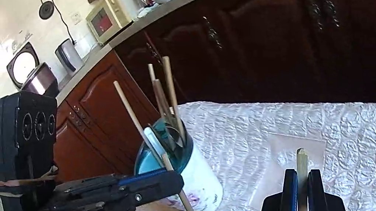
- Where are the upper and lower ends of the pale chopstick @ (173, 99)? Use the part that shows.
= (165, 56) and (184, 142)
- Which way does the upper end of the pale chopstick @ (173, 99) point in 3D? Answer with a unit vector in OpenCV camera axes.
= [-0.23, -0.94, -0.25]
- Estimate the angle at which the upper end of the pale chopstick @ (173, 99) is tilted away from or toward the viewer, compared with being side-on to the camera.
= Toward the viewer by 13 degrees.
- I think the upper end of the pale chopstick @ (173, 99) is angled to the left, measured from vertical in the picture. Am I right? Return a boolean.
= True
